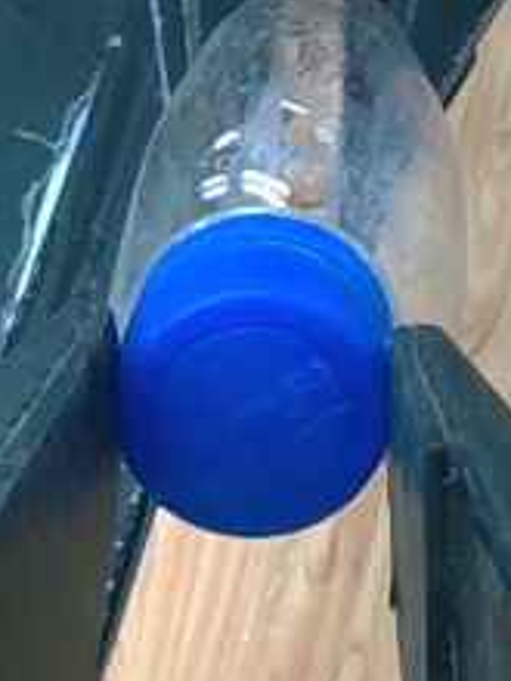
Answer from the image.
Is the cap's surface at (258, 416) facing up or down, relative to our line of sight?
Down
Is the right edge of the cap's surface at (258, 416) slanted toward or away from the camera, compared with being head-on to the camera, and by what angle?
Away from the camera by 2°
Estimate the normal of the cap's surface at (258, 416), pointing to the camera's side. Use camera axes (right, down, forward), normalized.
x=0.02, y=0.40, z=-0.91
